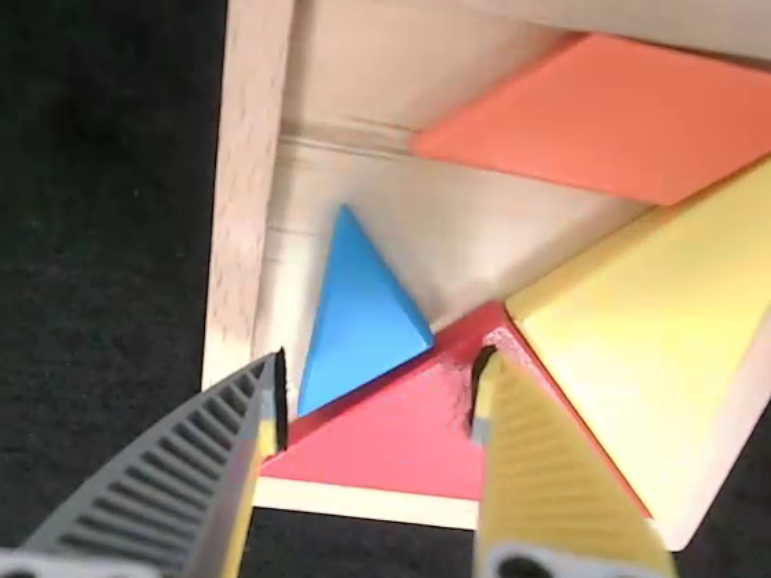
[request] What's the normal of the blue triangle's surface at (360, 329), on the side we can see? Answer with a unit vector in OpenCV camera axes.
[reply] x=0.04, y=0.42, z=-0.91
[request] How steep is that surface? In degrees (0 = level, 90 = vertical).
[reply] 2 degrees
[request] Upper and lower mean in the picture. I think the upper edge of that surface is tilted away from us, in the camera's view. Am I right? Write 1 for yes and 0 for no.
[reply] 0
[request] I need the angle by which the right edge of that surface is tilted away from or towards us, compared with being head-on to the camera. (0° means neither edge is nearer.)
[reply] 0 degrees
